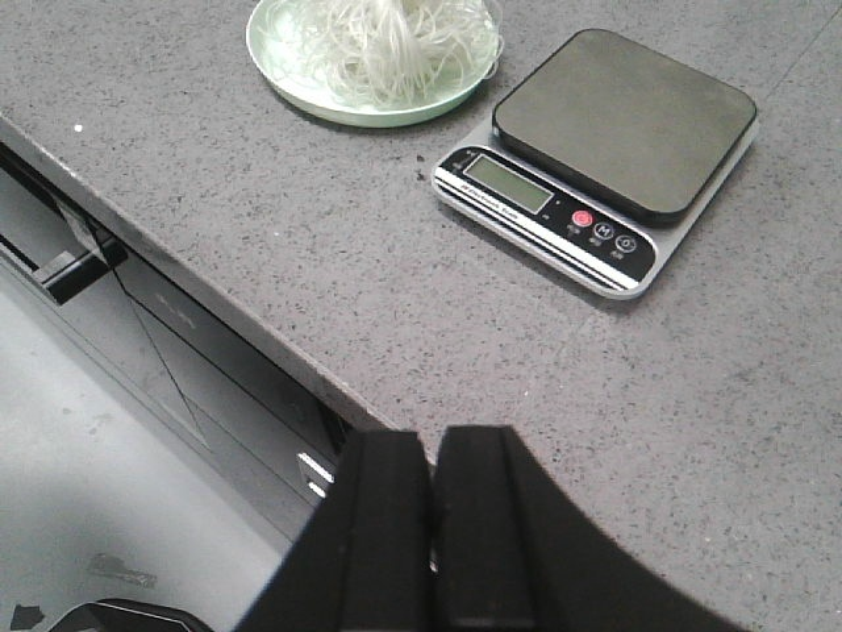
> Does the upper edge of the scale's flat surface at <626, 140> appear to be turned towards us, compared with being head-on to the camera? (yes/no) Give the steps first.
Normal (right, down, forward): x=0.06, y=-0.53, z=-0.84
Result: No.
